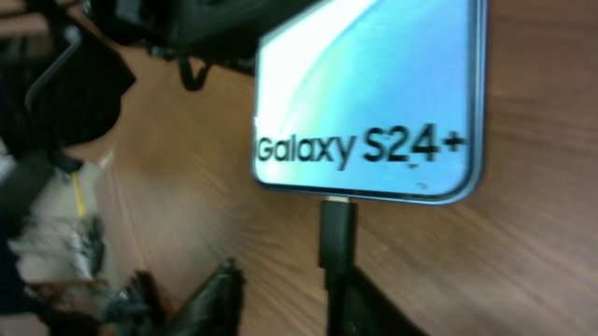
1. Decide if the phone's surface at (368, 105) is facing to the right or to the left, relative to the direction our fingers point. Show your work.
Normal (right, down, forward): [-0.58, -0.05, -0.82]
Fingers: [0.00, -0.42, 0.91]
Result: to the left
